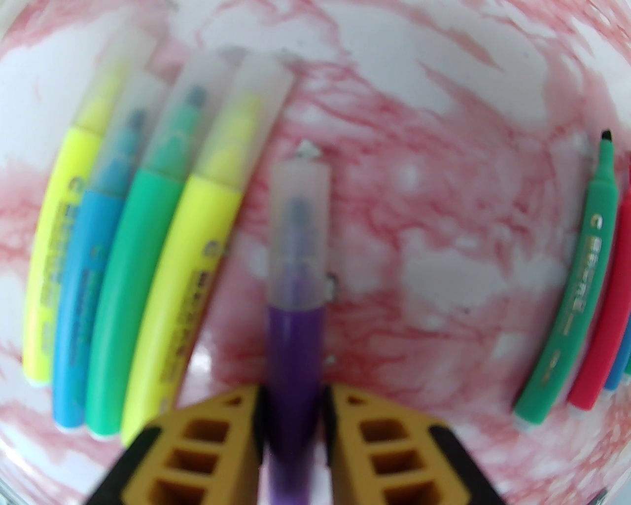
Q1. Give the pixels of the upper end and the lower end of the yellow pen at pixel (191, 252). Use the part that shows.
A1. (273, 59) and (139, 448)

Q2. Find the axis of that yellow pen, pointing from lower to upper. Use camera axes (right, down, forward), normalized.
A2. [0.36, -0.93, -0.04]

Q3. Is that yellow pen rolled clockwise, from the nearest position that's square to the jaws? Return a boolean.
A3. True

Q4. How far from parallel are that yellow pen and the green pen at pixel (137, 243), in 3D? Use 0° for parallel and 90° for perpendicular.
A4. 1 deg.

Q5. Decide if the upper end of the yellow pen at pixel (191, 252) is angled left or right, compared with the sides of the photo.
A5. Right.

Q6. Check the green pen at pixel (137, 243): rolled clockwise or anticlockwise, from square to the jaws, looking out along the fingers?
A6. Clockwise.

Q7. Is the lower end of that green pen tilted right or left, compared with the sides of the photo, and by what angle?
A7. 17 deg left.

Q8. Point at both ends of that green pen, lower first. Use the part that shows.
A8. (98, 438) and (218, 56)

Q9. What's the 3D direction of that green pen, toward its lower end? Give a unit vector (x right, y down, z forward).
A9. [-0.36, 0.93, 0.02]

